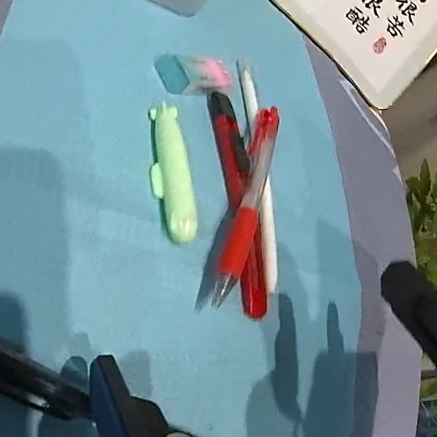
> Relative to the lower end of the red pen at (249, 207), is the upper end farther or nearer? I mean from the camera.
farther
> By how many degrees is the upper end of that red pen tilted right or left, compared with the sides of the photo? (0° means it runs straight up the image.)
right by 14 deg
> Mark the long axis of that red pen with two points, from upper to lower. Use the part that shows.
(270, 107) and (219, 306)
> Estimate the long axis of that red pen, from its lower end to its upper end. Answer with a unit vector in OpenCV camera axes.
x=0.26, y=-0.74, z=0.61
